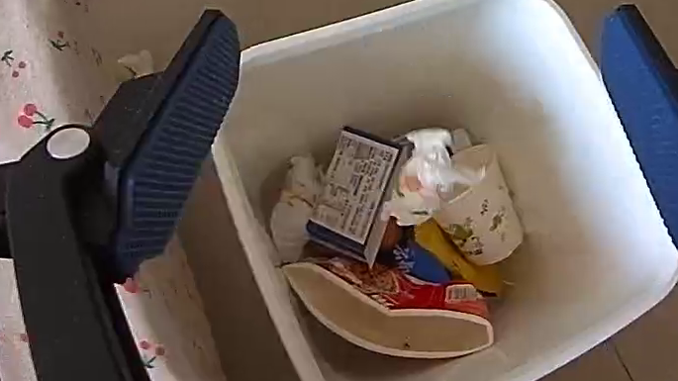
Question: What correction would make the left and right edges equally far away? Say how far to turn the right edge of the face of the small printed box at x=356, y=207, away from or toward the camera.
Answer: Turn it away from the camera by 28 degrees

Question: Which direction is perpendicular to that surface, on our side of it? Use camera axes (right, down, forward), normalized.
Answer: [-0.49, 0.00, -0.87]

